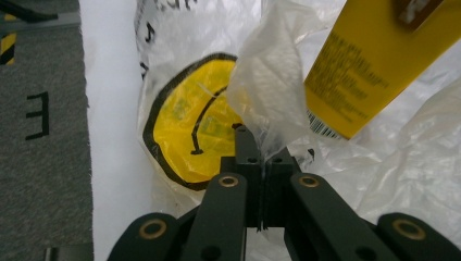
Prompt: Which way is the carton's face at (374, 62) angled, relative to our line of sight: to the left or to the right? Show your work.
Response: Normal (right, down, forward): x=-0.74, y=0.54, z=-0.40
Result: to the left

